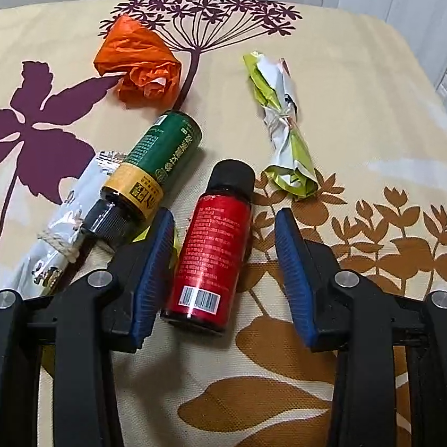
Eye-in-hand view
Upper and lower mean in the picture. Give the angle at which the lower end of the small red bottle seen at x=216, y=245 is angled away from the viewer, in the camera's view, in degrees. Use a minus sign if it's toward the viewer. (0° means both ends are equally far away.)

-26

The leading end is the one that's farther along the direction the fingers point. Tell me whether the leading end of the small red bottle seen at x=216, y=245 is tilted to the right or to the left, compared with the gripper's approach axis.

to the right

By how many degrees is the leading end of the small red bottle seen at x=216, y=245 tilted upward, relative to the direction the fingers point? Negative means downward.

31

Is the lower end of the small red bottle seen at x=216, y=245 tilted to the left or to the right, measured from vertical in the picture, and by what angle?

to the left by 14°

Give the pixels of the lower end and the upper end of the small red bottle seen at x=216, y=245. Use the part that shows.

x=194, y=329 and x=237, y=160

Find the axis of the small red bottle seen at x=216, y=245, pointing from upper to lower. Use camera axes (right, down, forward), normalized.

(-0.21, 0.86, -0.47)

